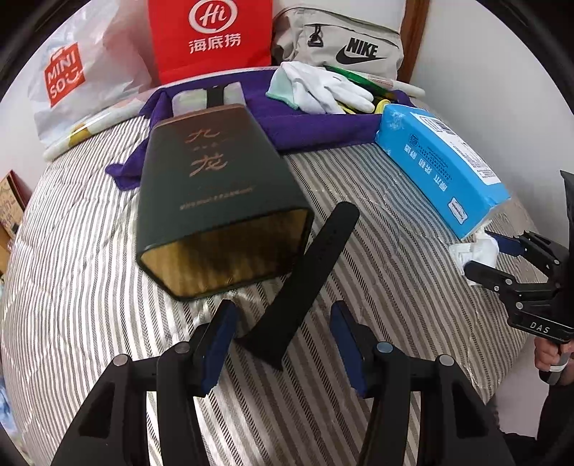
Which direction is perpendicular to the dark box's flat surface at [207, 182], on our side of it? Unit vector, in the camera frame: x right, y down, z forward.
x=0.07, y=-0.57, z=-0.82

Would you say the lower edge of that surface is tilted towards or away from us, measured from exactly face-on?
towards

